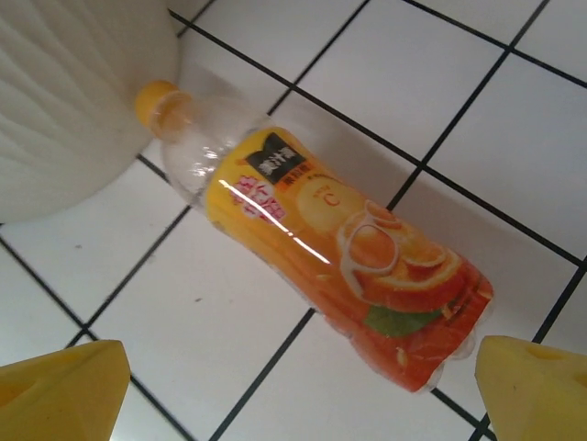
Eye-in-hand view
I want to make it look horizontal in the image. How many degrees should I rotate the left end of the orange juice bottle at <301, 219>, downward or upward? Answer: Turn it 38° down
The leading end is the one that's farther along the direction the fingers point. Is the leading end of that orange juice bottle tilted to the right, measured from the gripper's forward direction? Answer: No
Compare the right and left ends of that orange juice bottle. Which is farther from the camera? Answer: Left
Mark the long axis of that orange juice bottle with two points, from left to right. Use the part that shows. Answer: <140, 92> and <464, 347>
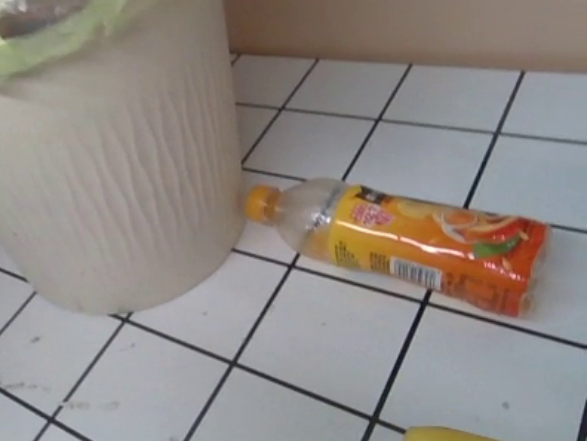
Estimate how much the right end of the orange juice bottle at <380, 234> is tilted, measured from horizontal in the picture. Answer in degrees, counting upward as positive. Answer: -14
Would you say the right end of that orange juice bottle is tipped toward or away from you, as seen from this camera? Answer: Toward
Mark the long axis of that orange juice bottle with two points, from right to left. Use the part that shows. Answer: <541, 276> and <246, 200>
